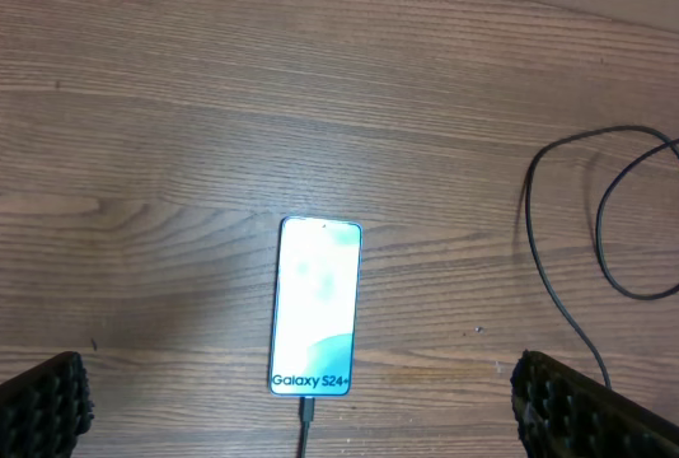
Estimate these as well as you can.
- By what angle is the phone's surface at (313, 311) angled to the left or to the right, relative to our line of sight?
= right by 15°
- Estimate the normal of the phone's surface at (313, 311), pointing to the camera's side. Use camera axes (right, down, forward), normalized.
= [0.31, -0.04, -0.95]
